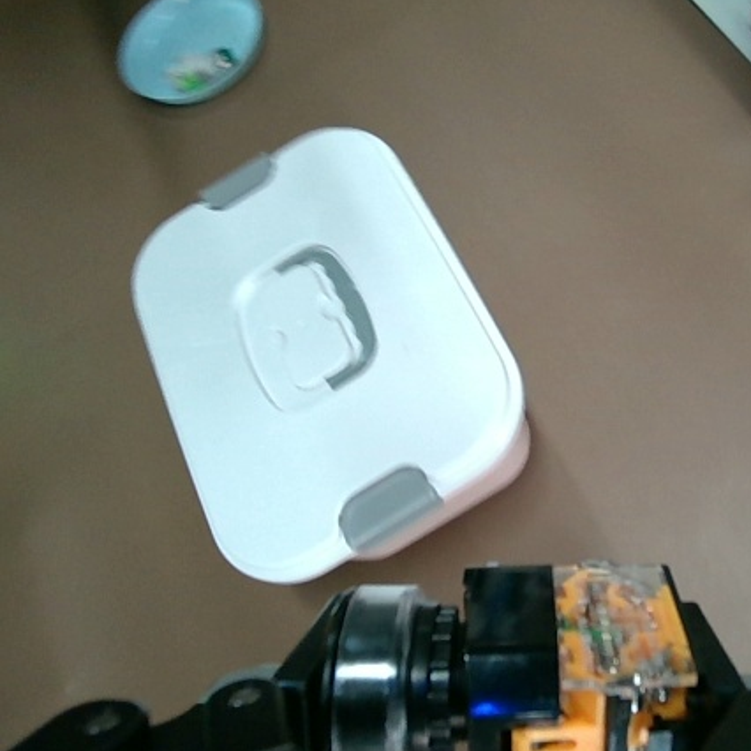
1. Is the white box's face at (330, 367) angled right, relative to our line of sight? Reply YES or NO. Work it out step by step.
Normal (right, down, forward): x=-0.43, y=-0.32, z=-0.84
Result: NO
